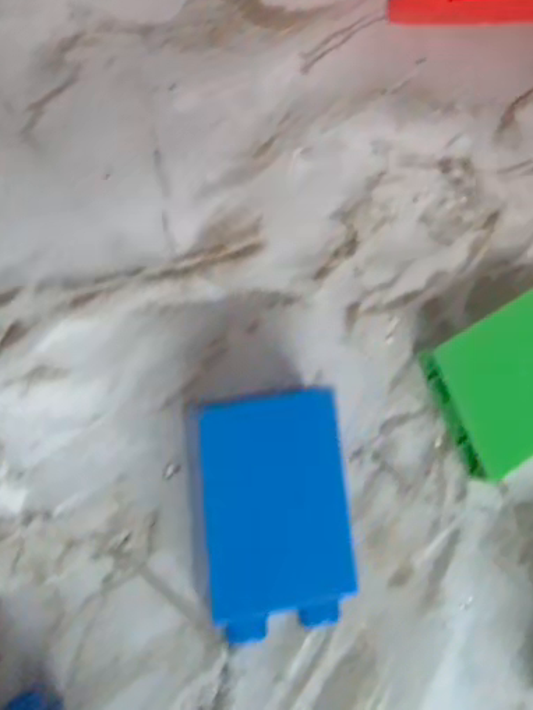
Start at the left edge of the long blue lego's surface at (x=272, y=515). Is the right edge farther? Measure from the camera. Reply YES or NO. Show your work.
Normal (right, down, forward): [0.17, -0.02, -0.98]
Result: YES
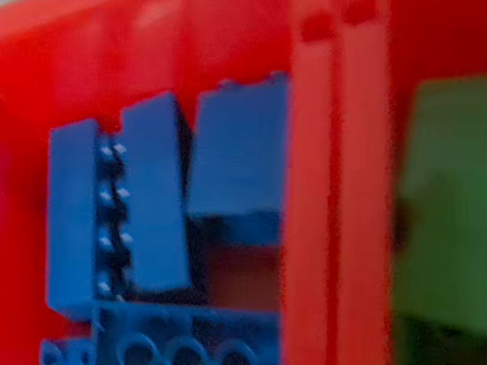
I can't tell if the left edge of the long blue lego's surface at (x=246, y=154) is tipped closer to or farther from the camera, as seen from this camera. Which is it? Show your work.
Normal (right, down, forward): [-0.22, -0.42, -0.88]
Result: farther
